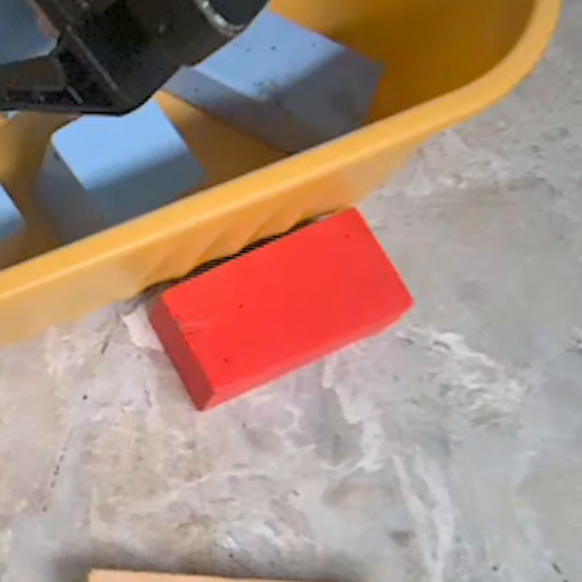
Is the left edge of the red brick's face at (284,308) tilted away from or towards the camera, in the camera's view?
Towards
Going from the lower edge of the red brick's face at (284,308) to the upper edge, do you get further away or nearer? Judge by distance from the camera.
Further away
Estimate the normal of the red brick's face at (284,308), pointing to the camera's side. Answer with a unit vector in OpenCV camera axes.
[0.31, -0.40, -0.86]
